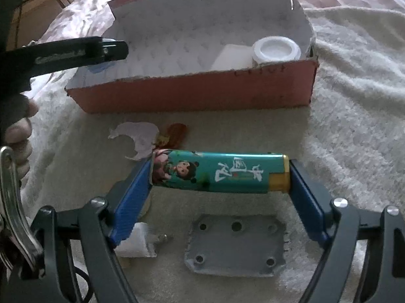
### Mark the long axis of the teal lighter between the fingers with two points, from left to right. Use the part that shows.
(151, 166) and (290, 174)

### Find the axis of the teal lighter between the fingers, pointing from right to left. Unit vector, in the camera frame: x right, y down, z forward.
x=-0.98, y=-0.07, z=0.16

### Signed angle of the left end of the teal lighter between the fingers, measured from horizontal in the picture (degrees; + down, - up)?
-4

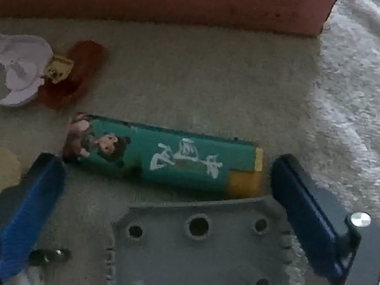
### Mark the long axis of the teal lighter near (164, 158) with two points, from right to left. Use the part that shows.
(263, 173) and (66, 136)

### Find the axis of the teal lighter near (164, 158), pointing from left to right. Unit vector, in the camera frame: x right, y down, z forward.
x=0.98, y=0.17, z=-0.02

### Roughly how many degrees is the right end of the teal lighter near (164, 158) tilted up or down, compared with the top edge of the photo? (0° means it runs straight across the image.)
down by 11°

